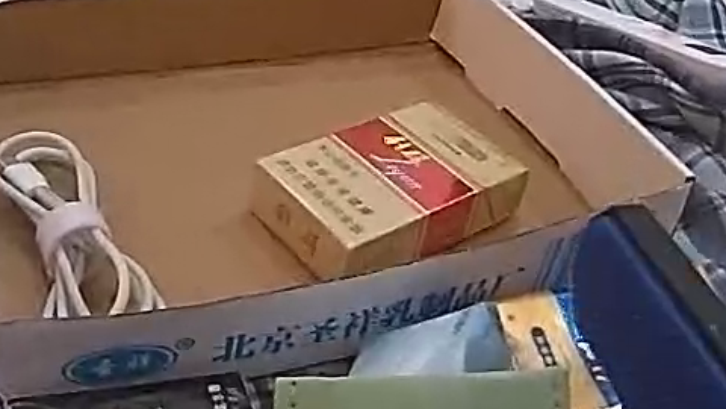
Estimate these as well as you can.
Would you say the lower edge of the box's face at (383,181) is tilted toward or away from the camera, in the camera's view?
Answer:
Toward the camera.
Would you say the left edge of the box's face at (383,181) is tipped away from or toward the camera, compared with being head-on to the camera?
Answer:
Toward the camera.
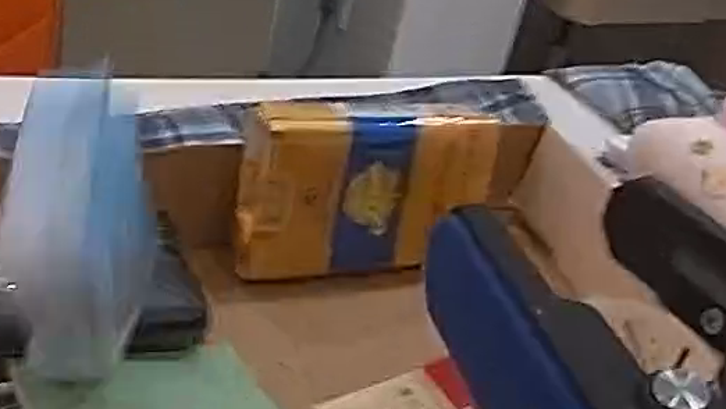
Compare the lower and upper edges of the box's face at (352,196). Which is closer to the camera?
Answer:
The upper edge.
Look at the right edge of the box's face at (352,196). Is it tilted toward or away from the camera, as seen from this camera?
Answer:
Away from the camera.
